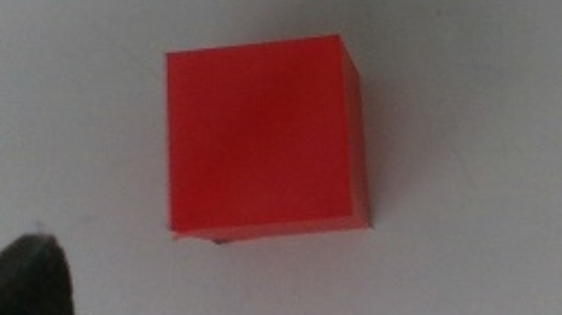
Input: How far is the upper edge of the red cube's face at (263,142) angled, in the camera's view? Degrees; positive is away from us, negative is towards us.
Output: 10
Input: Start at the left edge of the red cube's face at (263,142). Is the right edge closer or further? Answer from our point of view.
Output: closer
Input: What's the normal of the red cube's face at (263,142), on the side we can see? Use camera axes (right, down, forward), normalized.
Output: (-0.19, -0.16, -0.97)
